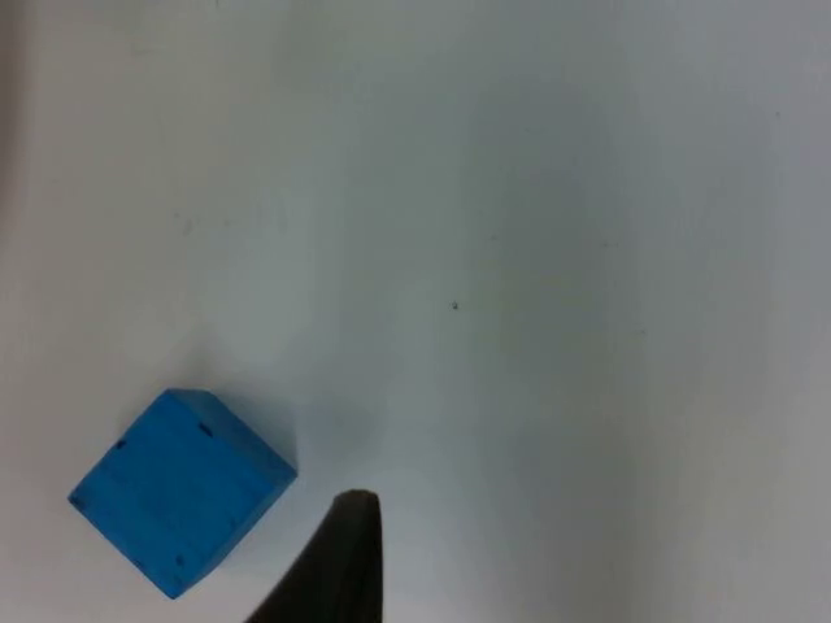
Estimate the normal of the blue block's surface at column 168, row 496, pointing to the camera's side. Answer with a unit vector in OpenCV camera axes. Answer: x=-0.04, y=-0.12, z=-0.99
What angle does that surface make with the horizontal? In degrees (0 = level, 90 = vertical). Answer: 2 degrees
